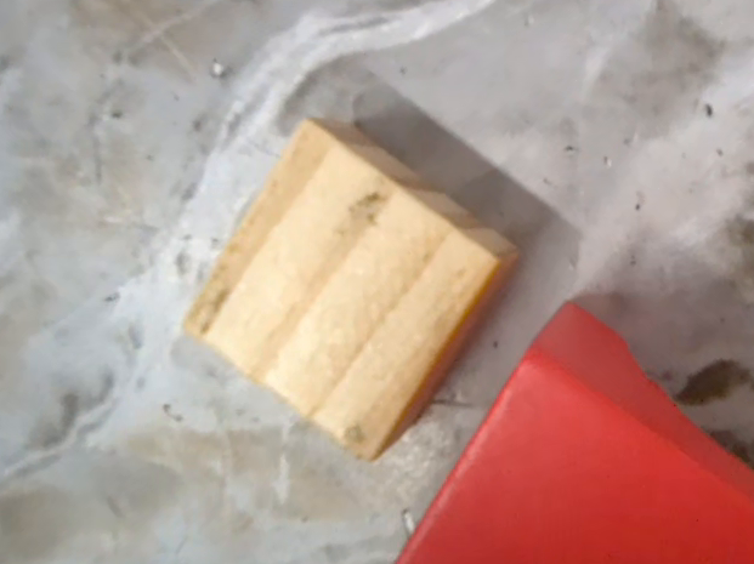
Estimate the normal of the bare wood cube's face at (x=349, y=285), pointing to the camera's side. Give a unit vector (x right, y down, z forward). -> [-0.35, 0.11, -0.93]
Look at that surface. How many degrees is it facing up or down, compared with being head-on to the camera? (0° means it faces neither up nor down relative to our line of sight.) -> down by 7°
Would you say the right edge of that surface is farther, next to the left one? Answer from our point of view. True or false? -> false
